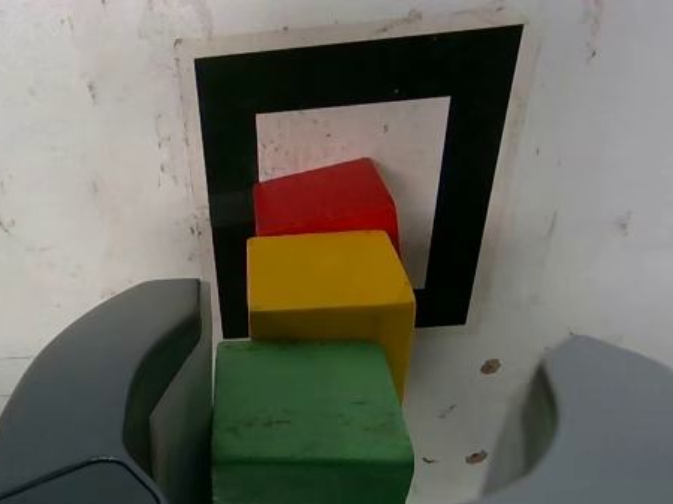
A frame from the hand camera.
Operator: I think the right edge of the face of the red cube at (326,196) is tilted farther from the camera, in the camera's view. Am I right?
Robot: Nope
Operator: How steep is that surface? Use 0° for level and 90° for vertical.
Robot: 89 deg
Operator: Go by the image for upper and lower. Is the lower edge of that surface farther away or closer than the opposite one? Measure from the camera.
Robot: Closer
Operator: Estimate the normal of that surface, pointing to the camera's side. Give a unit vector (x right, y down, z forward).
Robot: (-0.10, -0.89, -0.45)
